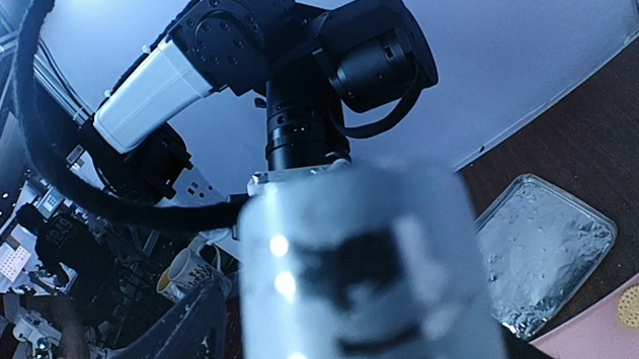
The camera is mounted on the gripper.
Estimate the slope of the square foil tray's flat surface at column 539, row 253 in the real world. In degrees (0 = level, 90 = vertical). 1°
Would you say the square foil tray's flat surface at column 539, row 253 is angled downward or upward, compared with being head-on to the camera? Up
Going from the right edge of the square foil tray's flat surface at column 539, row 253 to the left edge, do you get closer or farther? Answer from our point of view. Farther
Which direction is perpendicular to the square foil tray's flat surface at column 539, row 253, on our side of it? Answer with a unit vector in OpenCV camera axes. x=-0.64, y=-0.60, z=-0.48
